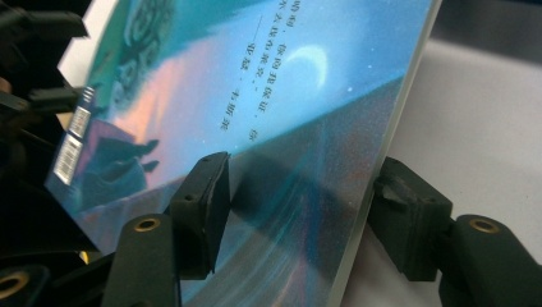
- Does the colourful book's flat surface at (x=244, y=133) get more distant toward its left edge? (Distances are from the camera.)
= yes
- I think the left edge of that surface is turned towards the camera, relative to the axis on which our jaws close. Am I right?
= no
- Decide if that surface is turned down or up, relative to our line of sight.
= up
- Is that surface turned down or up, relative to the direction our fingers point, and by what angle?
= 26° up
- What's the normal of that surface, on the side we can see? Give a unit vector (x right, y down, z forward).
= [-0.50, -0.12, -0.86]
